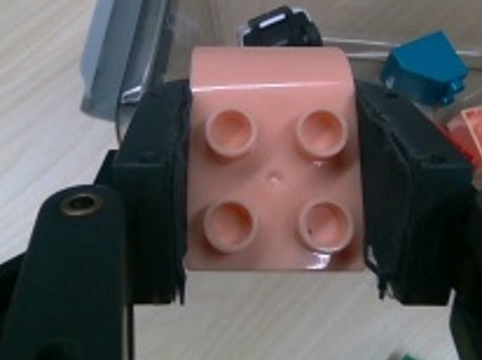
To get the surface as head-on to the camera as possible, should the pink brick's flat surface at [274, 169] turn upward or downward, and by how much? Turn it upward by 5°
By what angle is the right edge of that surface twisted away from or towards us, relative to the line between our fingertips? 0°
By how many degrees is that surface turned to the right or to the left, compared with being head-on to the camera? To the right by 5°
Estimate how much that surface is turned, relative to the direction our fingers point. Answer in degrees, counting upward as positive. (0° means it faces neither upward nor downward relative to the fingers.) 22
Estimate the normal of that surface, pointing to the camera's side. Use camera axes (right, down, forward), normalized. x=0.03, y=0.11, z=-0.99
